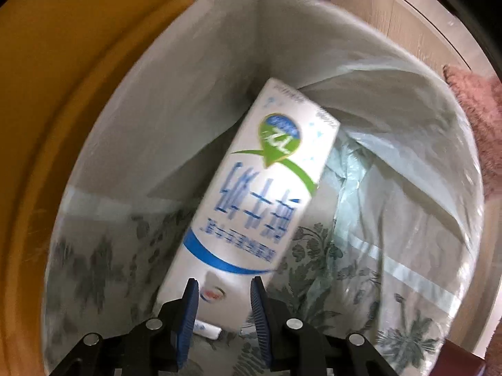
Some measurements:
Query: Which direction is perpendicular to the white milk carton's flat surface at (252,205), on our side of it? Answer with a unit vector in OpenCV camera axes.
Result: x=0.21, y=-0.04, z=-0.98
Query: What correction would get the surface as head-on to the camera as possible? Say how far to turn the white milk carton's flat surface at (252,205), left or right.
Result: turn it left by 12 deg
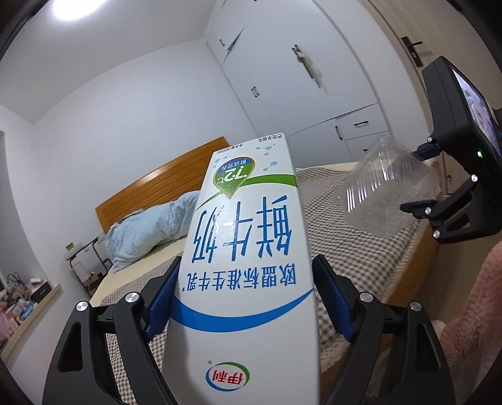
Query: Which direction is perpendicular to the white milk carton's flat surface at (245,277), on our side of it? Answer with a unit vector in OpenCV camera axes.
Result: x=-0.29, y=-0.66, z=-0.69
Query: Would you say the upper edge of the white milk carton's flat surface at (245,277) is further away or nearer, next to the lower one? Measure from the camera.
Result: further away
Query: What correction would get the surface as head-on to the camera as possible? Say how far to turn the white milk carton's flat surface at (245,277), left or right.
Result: turn it right by 19 deg
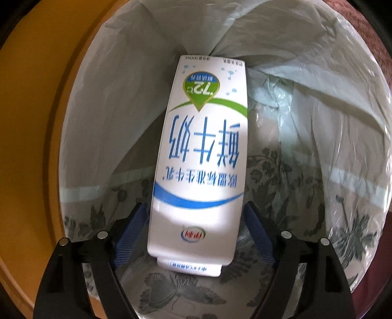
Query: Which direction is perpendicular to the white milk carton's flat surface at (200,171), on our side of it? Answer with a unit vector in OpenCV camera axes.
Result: x=-0.08, y=-0.15, z=-0.99
